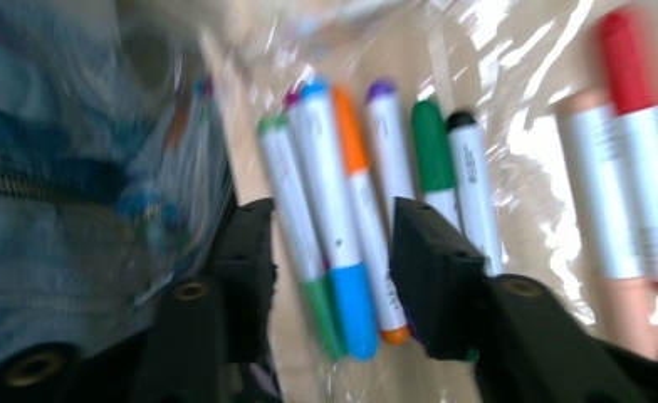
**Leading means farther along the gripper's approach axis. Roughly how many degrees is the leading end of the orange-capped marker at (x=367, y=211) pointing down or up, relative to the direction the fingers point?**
72° up.

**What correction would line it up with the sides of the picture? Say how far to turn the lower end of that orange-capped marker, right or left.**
Turn it 12° left.

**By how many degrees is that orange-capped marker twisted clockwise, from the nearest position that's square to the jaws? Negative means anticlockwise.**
-13

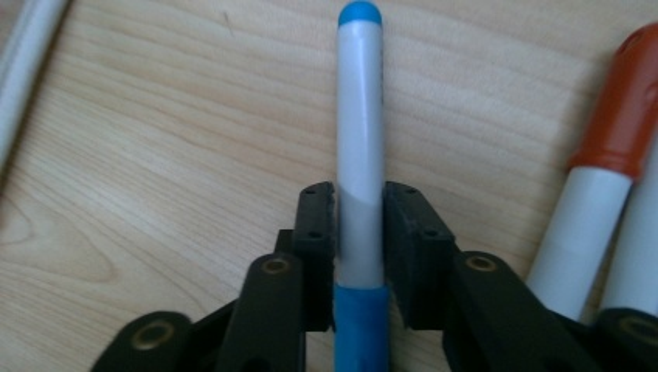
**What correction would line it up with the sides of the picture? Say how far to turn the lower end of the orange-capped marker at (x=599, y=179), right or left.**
Turn it 20° right.

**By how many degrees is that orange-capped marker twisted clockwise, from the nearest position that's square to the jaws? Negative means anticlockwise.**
19

